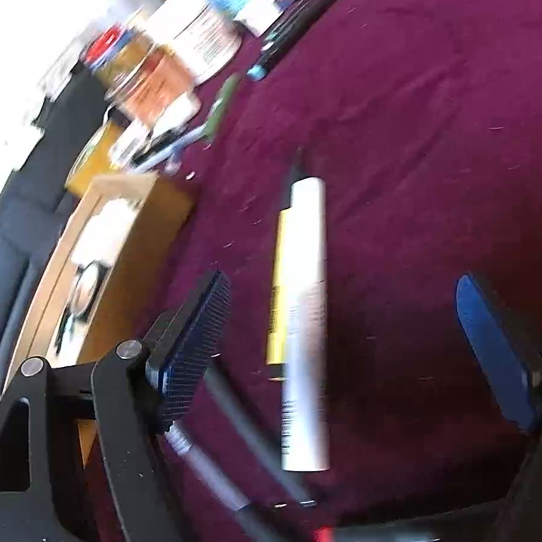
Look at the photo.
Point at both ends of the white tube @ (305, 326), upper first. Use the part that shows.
(308, 177) and (307, 471)
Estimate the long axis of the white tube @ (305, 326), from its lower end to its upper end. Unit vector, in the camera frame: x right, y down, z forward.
[0.07, -0.89, 0.45]
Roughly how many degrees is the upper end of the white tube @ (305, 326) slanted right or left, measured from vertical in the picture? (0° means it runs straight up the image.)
0 degrees
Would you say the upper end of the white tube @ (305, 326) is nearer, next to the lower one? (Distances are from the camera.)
no
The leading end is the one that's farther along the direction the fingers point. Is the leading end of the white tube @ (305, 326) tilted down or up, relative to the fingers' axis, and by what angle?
up by 33 degrees
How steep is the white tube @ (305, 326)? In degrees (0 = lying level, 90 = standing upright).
1 degree
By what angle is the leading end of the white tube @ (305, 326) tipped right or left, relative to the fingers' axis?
left by 3 degrees
